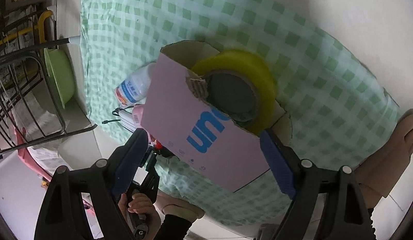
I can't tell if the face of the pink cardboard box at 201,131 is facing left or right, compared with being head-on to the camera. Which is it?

left

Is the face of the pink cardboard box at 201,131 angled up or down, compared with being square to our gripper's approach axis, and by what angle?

4 degrees down

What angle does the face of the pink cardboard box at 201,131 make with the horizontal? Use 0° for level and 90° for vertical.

6 degrees

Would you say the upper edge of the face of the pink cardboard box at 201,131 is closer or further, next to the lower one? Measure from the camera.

closer

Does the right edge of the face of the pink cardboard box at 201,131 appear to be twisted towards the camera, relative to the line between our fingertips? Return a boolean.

true

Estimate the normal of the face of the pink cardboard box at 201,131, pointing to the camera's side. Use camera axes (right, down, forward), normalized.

(-0.42, 0.46, -0.79)

